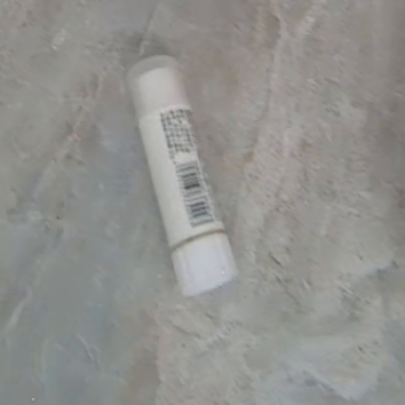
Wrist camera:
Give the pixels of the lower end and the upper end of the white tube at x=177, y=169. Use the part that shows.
x=212, y=291 and x=145, y=57
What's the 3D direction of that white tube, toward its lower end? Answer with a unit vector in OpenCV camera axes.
x=0.32, y=0.92, z=-0.24
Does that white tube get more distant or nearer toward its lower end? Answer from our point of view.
Nearer.
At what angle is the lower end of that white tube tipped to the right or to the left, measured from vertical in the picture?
16 deg right.
